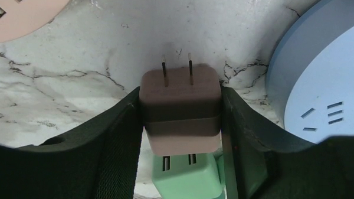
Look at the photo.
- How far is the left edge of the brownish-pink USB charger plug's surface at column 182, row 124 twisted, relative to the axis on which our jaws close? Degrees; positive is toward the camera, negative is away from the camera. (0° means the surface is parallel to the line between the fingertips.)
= 3
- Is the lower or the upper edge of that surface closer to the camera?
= upper
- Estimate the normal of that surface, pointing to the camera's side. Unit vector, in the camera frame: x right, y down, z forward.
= x=0.01, y=0.67, z=-0.75
